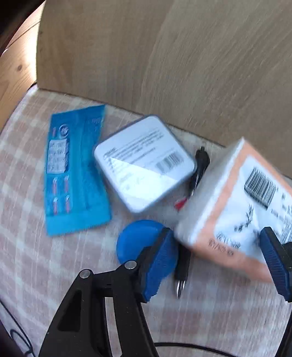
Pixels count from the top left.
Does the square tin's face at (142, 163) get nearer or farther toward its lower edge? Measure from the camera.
Nearer.

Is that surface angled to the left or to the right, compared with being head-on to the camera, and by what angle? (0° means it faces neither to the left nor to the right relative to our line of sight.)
To the right by 5°.

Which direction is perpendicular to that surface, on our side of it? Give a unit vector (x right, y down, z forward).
[0.09, -0.30, -0.95]

